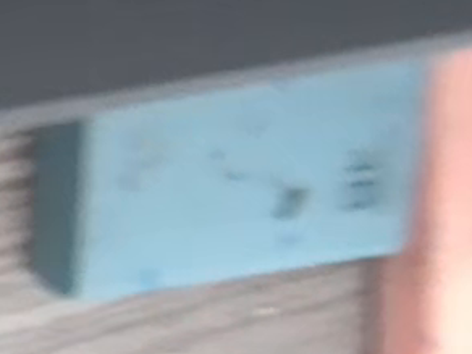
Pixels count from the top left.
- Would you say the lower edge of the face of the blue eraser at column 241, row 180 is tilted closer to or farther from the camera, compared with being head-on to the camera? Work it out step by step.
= Normal (right, down, forward): x=0.67, y=0.23, z=-0.70
Result: farther from the camera
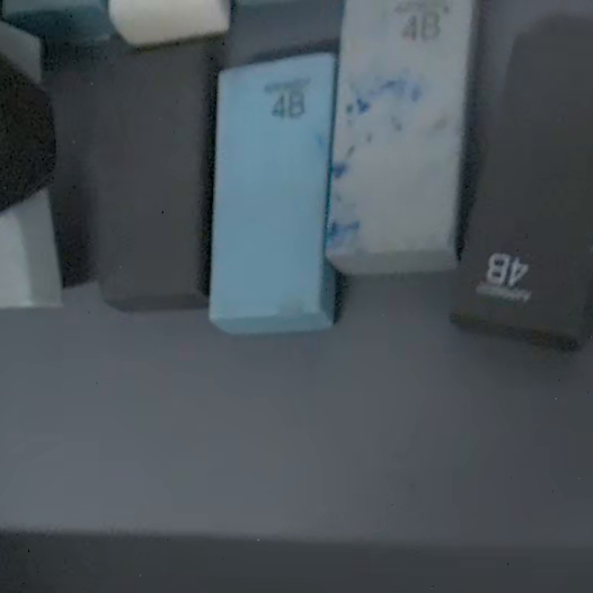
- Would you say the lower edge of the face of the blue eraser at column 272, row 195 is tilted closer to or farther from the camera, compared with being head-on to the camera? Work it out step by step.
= Normal (right, down, forward): x=-0.39, y=-0.33, z=-0.86
Result: closer to the camera
